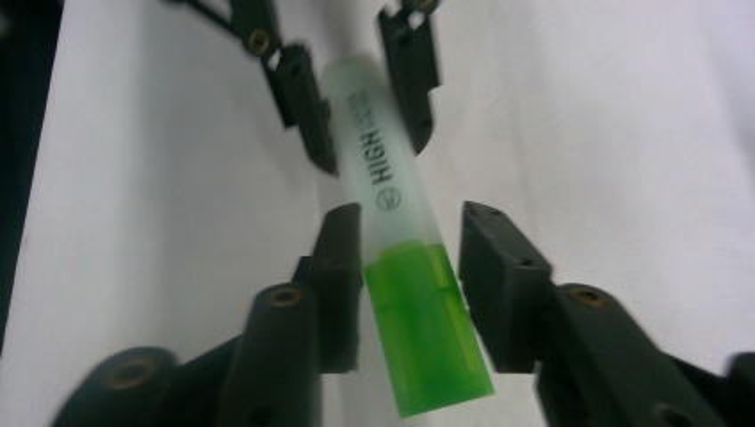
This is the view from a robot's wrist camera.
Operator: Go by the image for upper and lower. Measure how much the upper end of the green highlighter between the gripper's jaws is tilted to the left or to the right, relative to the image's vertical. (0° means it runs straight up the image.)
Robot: To the left by 16 deg.
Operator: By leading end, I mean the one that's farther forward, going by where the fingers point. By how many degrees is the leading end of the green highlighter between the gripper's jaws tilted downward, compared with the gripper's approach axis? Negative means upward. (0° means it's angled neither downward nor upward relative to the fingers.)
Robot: -42
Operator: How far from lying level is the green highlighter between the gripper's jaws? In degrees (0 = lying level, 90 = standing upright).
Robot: 16 deg.
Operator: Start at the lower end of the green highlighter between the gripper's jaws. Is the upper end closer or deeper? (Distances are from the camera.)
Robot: Deeper.
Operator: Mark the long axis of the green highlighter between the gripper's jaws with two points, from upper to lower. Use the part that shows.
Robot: x=349, y=59 and x=448, y=405
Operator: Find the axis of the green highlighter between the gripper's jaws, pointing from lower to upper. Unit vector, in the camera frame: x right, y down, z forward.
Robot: (-0.22, -0.84, 0.49)
